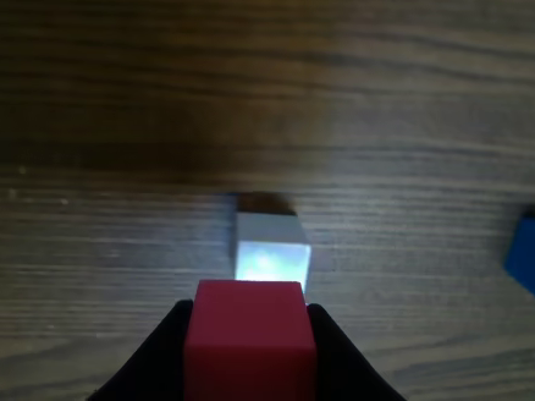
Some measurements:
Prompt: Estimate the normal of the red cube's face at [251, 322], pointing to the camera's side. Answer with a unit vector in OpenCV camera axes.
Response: x=0.06, y=-0.93, z=-0.37

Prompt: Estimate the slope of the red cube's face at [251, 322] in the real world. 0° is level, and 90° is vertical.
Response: 88 degrees

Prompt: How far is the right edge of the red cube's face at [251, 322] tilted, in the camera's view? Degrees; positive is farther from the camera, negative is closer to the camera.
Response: 5

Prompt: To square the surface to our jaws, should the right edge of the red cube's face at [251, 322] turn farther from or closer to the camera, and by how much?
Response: turn it closer to the camera by 3 degrees

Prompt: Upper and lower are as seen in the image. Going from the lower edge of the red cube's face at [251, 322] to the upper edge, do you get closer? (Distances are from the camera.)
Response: no

